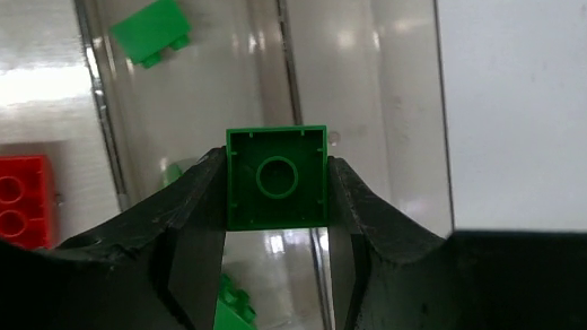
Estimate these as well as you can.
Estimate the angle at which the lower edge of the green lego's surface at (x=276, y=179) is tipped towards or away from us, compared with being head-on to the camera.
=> 2 degrees away from us
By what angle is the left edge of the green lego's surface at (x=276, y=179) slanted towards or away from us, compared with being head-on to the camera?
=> 2 degrees towards us
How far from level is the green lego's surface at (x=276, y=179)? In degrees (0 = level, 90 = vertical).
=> 20 degrees
